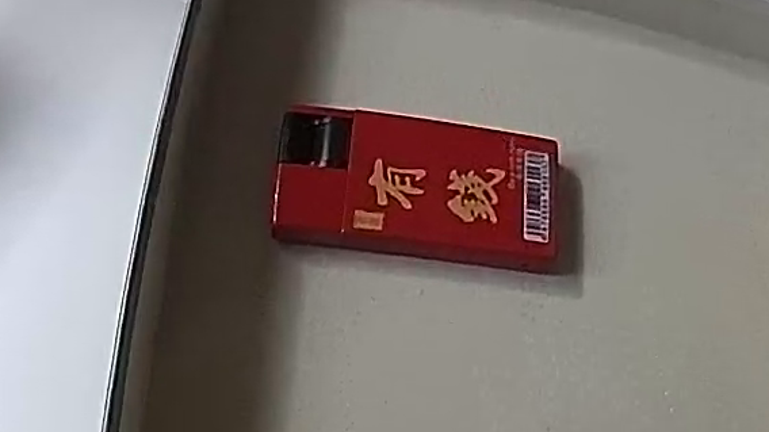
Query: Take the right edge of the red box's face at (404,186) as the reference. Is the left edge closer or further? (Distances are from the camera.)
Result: closer
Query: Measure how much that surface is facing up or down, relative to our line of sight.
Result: up by 23°
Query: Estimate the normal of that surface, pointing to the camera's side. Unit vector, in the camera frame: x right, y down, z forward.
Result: [0.15, -0.36, -0.92]
